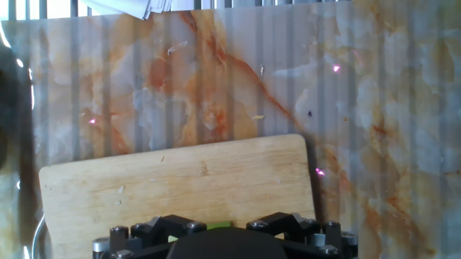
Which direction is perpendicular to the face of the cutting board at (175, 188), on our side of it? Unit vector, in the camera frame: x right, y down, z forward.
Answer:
(0.01, 0.01, -1.00)
